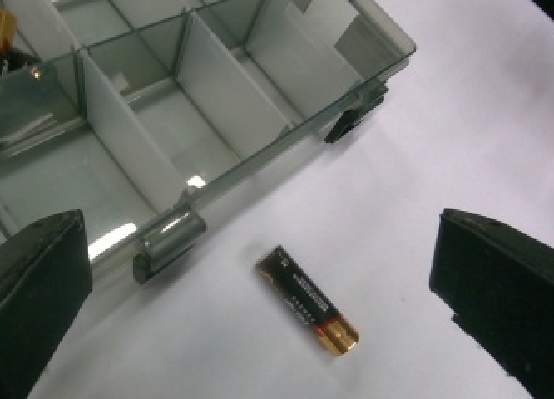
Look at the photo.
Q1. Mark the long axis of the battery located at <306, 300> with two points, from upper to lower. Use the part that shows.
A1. <266, 256> and <351, 348>

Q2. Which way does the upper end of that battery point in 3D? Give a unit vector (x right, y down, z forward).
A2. [-0.68, -0.74, -0.02]

